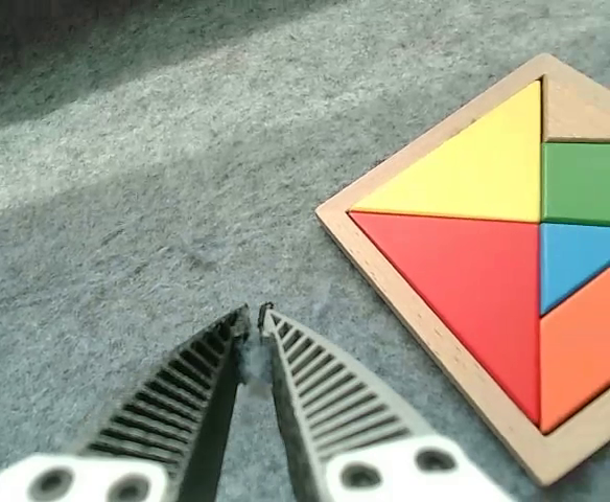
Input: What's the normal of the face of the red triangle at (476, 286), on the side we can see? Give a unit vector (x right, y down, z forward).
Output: (-0.22, -0.44, -0.87)
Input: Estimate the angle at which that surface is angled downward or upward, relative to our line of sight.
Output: 22° up
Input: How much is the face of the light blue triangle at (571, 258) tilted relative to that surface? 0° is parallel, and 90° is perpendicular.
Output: 0°
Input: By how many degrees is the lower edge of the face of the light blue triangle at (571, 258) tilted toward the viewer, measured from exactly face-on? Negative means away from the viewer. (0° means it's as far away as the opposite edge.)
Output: 26
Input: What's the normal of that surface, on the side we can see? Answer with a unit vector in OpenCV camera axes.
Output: (-0.21, -0.44, -0.87)
